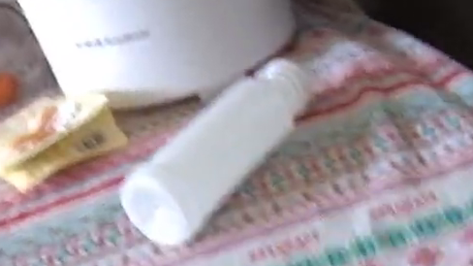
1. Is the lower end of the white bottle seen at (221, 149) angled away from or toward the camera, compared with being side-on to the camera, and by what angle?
toward by 42 deg
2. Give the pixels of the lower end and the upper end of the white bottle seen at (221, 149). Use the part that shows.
(140, 232) and (302, 68)
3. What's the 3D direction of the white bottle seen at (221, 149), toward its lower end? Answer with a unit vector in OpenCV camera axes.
[-0.52, 0.52, -0.68]
